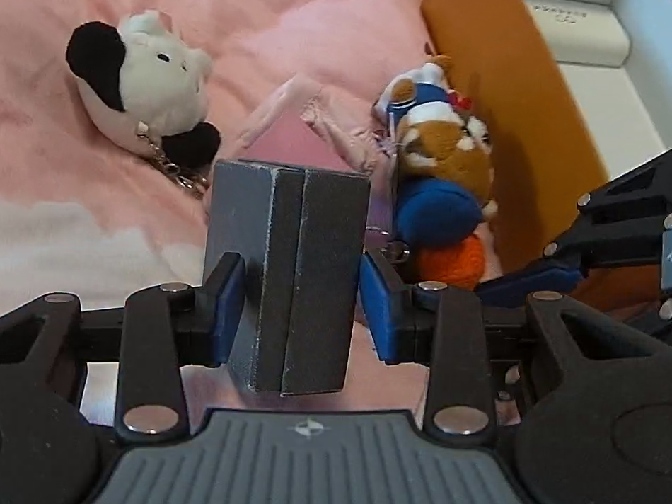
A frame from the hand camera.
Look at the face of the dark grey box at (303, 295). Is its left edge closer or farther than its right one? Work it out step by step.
Normal (right, down, forward): (0.31, 0.12, -0.94)
Result: closer

